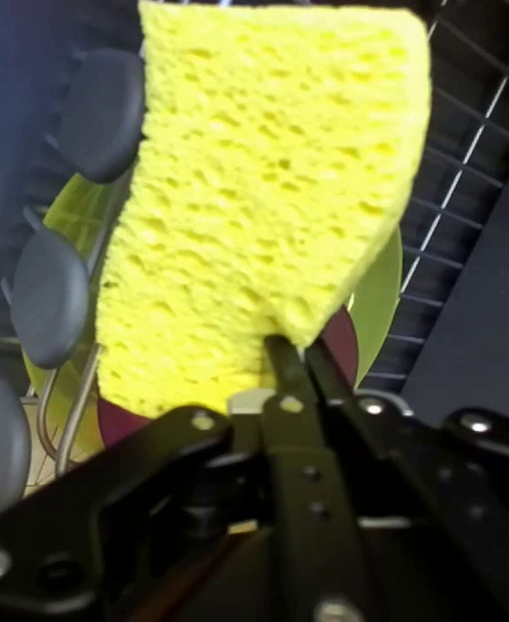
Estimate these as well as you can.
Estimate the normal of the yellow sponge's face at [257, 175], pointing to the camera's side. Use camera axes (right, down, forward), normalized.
x=-0.31, y=0.16, z=-0.94
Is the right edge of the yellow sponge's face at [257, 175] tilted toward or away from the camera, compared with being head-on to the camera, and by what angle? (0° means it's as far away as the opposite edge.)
toward by 18 degrees
